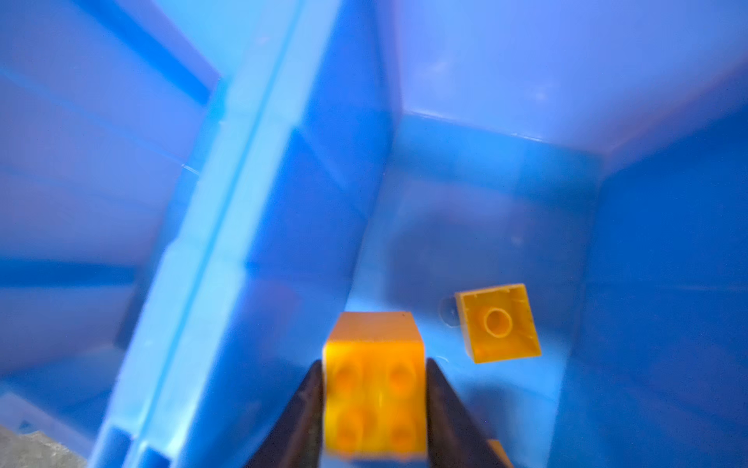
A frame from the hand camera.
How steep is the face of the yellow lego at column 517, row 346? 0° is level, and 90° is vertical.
1°.
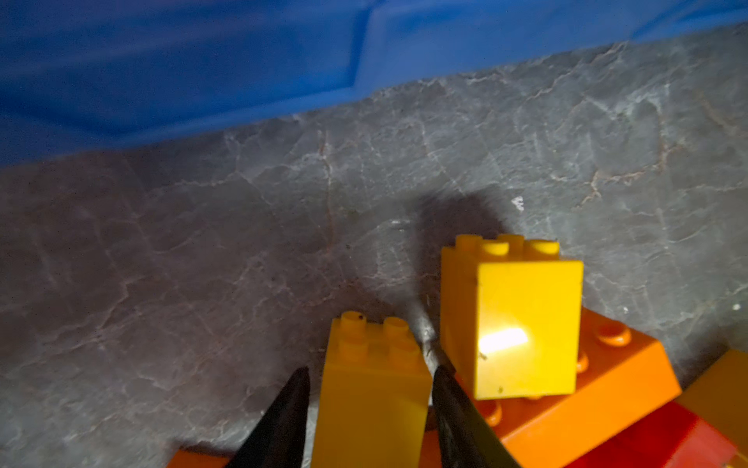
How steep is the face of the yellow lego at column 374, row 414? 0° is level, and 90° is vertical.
0°.
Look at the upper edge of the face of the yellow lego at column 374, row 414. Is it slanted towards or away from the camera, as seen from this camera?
Towards.
